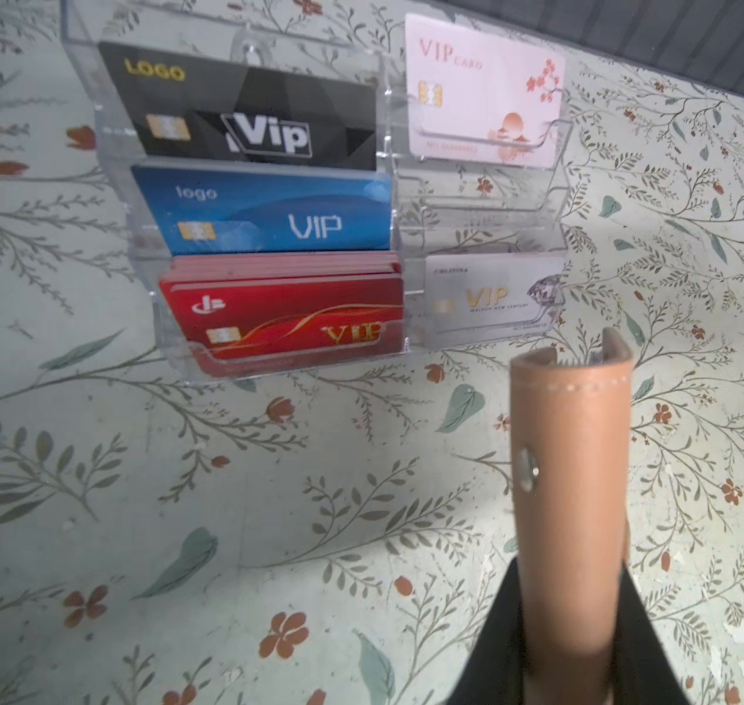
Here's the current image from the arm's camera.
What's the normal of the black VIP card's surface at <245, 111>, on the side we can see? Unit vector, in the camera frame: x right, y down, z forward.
[0.17, 0.80, -0.58]
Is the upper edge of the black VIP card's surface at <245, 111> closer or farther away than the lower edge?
Closer.
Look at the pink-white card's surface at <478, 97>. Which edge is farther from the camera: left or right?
Right.
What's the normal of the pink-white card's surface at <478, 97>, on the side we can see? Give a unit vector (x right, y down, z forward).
[0.15, 0.49, -0.86]
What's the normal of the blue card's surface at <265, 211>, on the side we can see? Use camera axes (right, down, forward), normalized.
[0.15, 0.78, -0.61]
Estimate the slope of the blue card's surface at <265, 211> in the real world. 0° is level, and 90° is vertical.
75 degrees.
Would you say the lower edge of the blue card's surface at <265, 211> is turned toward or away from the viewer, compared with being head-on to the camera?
Away.
